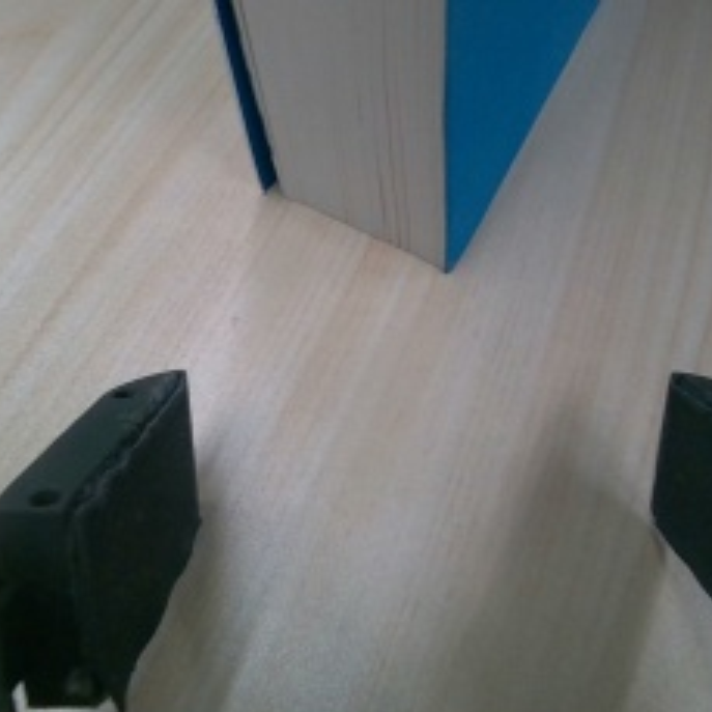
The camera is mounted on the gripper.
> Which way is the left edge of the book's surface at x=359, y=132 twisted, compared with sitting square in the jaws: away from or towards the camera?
away
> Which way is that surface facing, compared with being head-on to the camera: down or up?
down
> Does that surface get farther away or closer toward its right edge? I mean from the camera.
closer
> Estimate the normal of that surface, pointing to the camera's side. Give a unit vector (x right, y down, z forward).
[-0.50, 0.73, -0.46]
